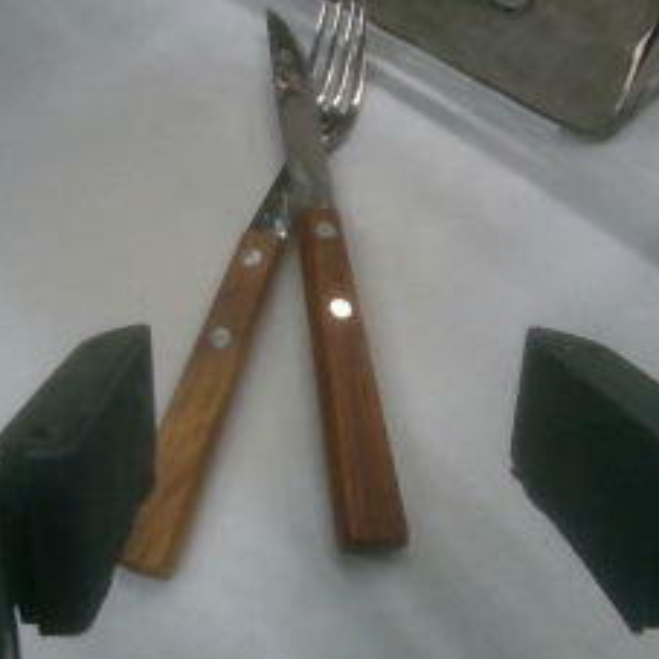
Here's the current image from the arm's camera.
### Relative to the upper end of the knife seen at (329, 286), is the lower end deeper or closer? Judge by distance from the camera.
Closer.

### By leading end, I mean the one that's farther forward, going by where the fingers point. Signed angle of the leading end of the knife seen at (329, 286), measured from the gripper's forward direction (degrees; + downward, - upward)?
-39

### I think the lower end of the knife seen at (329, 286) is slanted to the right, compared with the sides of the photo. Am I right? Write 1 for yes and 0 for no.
1

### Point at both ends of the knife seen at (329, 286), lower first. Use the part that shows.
(379, 551) and (277, 11)

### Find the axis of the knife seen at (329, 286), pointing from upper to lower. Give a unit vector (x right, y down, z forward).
(0.15, 0.83, -0.53)

